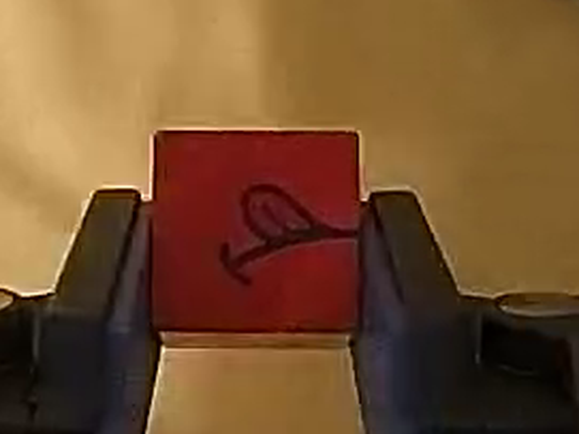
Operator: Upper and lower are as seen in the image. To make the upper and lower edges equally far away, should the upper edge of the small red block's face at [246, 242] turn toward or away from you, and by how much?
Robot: Turn it 23° toward me.
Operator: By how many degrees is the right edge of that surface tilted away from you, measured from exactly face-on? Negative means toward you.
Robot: -3
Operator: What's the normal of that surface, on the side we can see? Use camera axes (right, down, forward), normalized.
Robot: x=-0.02, y=-0.41, z=-0.91
